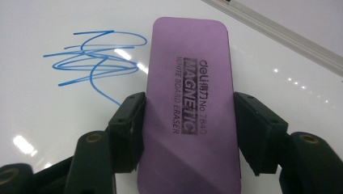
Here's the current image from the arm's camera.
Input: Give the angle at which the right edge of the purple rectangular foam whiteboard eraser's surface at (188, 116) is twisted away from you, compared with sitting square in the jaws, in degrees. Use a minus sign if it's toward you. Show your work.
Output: Normal (right, down, forward): (-0.01, -0.29, -0.96)
Line between the fingertips: (1.00, 0.01, 0.01)
Result: -1
